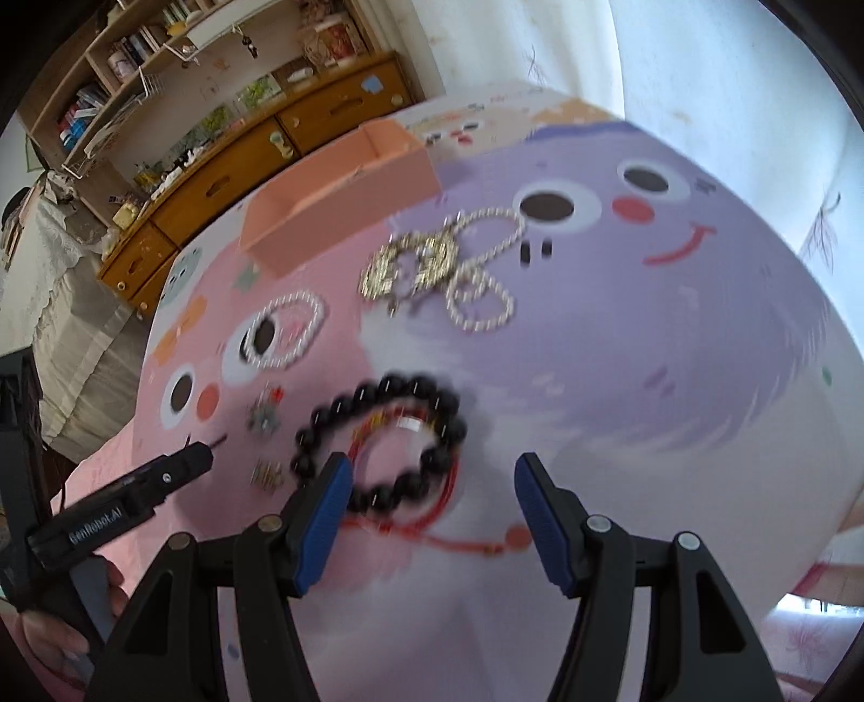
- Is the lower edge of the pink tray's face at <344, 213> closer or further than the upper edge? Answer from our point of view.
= Further.
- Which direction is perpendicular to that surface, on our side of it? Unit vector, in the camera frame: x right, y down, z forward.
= (0.32, 0.78, -0.54)
